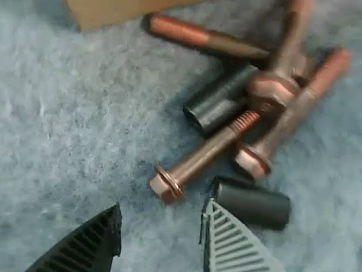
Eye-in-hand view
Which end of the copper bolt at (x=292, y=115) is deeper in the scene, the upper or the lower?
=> The upper end
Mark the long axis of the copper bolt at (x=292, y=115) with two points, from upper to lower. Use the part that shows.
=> (x=347, y=50) and (x=245, y=171)
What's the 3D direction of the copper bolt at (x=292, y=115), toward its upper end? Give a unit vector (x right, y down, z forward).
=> (0.64, -0.72, 0.28)
